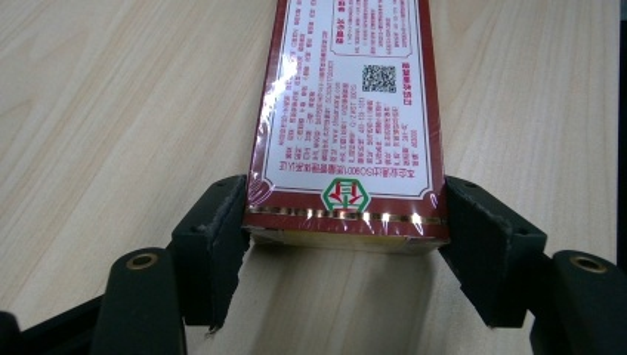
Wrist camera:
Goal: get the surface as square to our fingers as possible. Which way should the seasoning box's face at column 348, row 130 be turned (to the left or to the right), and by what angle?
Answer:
turn it 2° to the right
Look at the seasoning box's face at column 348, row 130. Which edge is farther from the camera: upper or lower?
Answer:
the upper edge
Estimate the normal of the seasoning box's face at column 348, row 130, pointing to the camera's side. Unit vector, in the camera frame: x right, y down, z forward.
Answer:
x=-0.03, y=-0.36, z=-0.93
